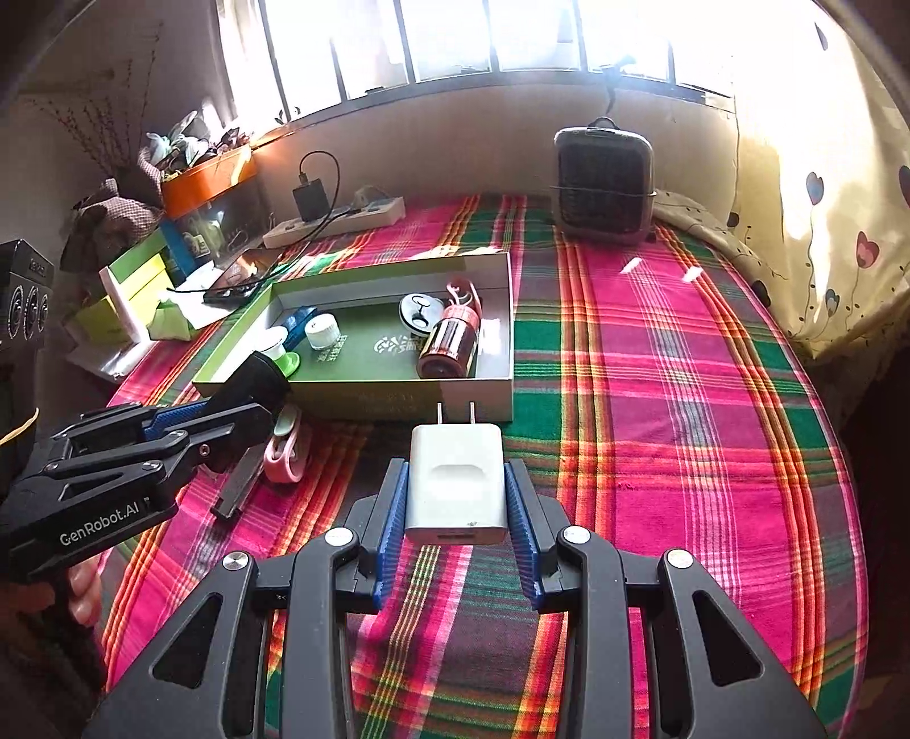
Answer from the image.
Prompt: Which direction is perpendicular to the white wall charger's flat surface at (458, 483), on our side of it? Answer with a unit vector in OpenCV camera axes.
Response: (-0.01, -0.67, -0.75)

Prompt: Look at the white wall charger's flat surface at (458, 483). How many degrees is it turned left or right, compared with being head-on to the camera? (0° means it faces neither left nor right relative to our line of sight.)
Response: 0°

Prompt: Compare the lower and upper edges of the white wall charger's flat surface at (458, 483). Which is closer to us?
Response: lower

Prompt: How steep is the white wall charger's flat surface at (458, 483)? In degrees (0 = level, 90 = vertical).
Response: 9°

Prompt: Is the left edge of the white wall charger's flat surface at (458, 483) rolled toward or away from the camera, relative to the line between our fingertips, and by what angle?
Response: 1° away

